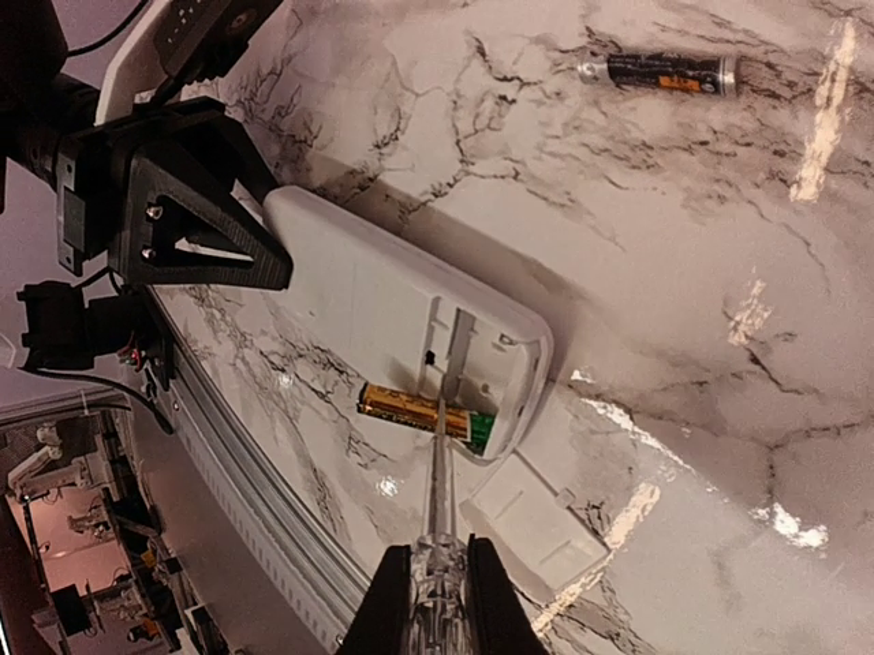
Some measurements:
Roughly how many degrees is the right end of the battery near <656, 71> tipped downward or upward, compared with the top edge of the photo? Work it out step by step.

Ends: right <736, 79>; left <577, 68>
Result: downward by 4 degrees

